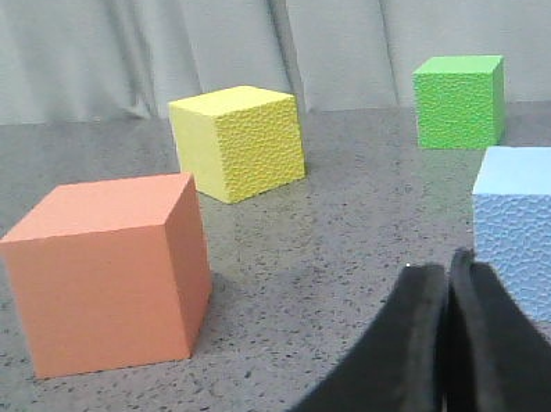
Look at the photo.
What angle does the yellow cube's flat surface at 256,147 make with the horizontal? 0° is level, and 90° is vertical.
90 deg
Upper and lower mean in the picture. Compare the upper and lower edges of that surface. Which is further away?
the lower edge
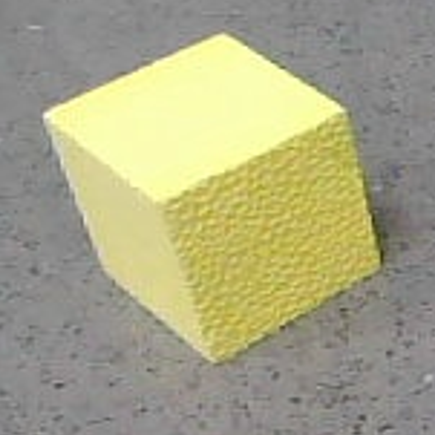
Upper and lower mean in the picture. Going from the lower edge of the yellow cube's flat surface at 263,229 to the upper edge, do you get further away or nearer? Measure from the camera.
nearer
